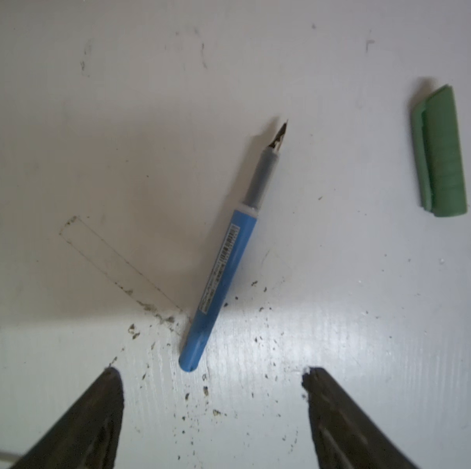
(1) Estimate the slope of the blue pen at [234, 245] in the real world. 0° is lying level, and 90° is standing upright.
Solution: 2 degrees.
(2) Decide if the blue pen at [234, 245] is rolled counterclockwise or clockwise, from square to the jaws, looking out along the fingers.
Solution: Clockwise.
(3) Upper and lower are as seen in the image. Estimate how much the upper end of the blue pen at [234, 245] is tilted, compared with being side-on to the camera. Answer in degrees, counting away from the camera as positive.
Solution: -5
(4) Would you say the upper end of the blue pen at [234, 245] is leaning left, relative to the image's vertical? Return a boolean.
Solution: False
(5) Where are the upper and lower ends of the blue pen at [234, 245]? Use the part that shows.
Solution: [283, 121] and [184, 370]
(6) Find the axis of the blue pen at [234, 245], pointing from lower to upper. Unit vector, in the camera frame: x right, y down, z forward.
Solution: [0.39, -0.92, -0.03]
